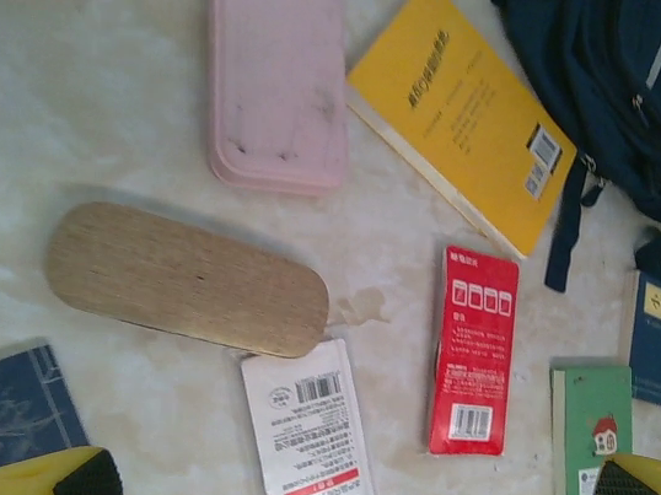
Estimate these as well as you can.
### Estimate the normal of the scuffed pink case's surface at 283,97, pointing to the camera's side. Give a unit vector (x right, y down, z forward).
[0.40, -0.19, -0.89]

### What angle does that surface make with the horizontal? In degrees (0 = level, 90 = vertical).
0°

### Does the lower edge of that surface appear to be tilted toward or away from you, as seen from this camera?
toward

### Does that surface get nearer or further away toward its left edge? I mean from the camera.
nearer

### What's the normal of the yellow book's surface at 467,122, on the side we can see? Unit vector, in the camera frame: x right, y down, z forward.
[0.42, -0.21, -0.88]

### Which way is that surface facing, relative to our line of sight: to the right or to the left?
right

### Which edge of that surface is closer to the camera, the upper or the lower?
the lower edge

